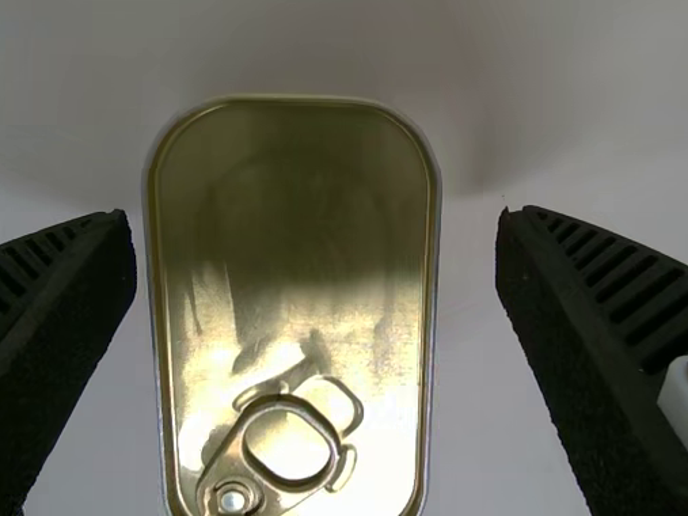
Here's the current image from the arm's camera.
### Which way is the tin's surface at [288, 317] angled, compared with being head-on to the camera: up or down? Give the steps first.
Normal (right, down, forward): x=0.03, y=0.33, z=-0.94
Result: down

